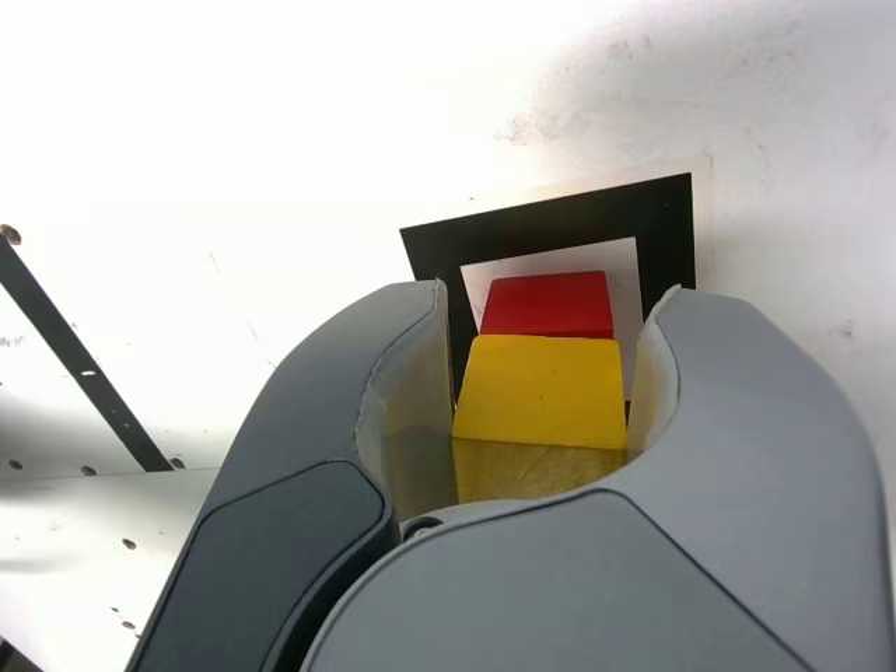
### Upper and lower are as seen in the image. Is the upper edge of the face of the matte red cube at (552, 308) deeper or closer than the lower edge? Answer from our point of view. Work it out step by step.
Normal (right, down, forward): (-0.17, -0.86, -0.49)
Result: deeper

